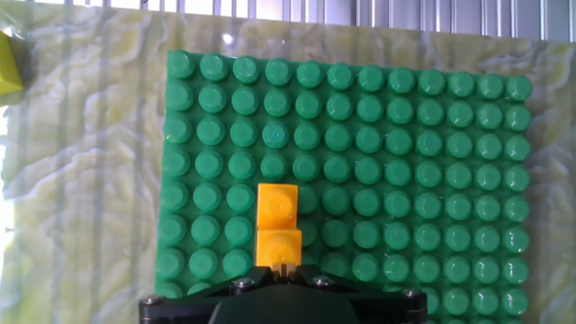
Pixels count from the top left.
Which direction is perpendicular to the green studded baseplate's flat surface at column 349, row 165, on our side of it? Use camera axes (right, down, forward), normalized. x=0.10, y=-0.05, z=-0.99
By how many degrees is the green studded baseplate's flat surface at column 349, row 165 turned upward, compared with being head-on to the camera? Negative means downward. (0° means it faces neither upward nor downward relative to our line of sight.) 3
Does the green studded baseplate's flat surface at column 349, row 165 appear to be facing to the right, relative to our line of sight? yes
